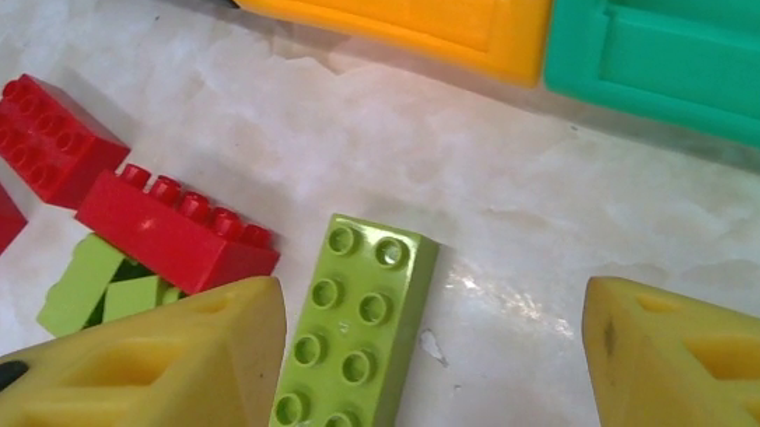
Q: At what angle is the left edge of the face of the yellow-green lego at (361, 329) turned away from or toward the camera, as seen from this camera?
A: Away by 22°.
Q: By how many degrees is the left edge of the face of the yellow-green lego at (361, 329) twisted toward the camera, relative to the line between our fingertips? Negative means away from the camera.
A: -15
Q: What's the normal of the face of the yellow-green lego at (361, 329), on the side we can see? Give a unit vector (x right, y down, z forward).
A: (-0.35, -0.20, -0.92)
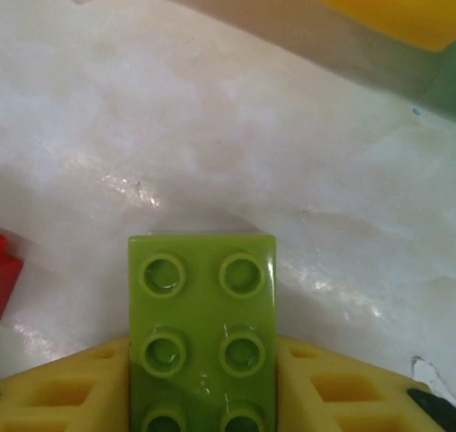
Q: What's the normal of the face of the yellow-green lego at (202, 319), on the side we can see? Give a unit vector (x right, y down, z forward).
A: (0.06, 0.02, -1.00)
